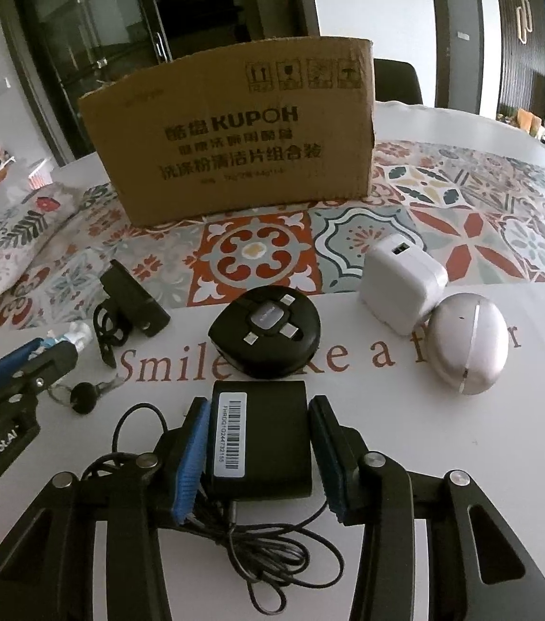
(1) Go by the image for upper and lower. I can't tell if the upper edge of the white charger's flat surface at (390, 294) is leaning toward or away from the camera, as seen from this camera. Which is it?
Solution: Toward the camera.
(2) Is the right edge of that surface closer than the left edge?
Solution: Yes.
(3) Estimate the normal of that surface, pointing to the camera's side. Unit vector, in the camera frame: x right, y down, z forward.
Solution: [-0.82, 0.48, -0.31]
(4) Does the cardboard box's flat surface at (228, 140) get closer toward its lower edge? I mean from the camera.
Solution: No.
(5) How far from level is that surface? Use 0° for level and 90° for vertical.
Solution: 88 degrees.
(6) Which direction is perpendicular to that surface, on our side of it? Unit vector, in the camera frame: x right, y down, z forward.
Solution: [0.02, 0.81, -0.59]
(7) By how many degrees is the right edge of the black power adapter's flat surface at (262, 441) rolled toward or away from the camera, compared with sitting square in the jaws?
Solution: 0 degrees.
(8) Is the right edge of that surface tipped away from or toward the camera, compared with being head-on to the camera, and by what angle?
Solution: Away from the camera by 1 degree.
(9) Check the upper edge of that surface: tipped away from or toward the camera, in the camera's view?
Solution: Away from the camera.
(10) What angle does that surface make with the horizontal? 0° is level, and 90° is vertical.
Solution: 12 degrees.
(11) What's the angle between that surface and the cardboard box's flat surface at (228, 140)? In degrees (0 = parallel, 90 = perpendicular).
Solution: 81 degrees.
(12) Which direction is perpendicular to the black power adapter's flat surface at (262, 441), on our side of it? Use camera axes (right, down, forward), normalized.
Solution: [0.04, -0.71, -0.70]
